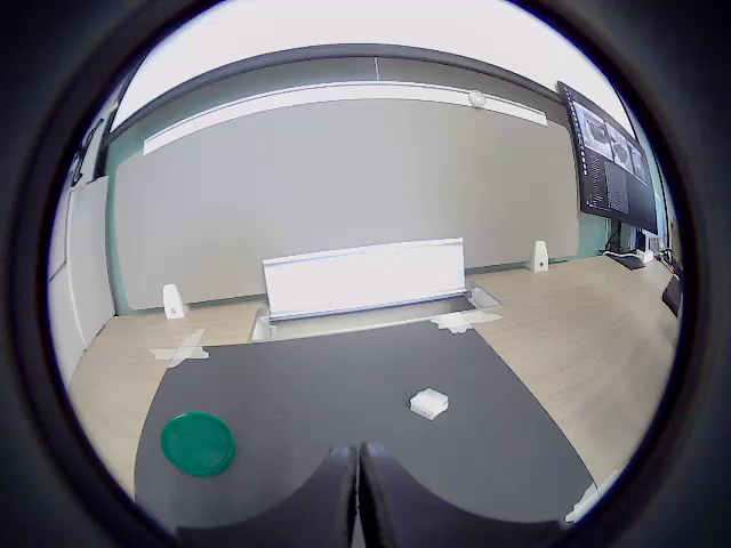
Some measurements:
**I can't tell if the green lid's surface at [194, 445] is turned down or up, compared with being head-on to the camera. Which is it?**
Up

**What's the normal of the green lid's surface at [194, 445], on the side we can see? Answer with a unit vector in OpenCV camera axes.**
(-0.07, -0.94, -0.35)

